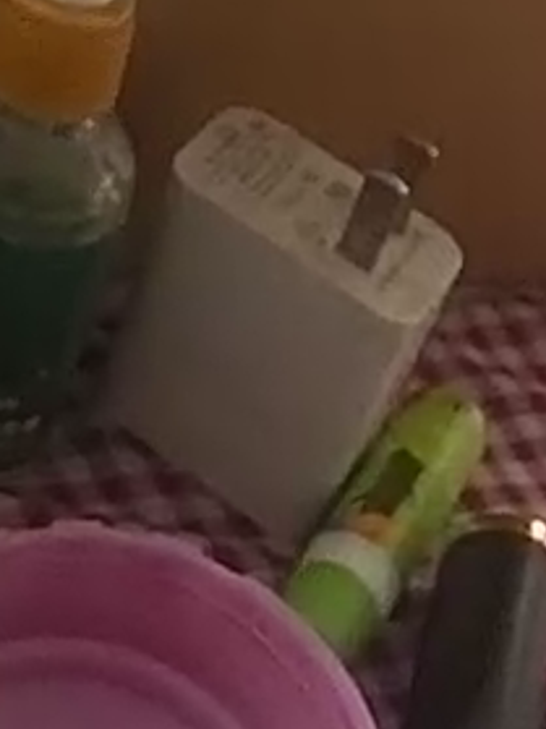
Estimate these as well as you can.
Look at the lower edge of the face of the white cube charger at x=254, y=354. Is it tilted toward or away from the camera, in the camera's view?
away
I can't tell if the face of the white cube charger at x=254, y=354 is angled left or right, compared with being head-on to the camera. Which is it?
left
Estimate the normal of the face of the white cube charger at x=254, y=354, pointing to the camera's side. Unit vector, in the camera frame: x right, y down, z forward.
x=-0.39, y=0.48, z=-0.79
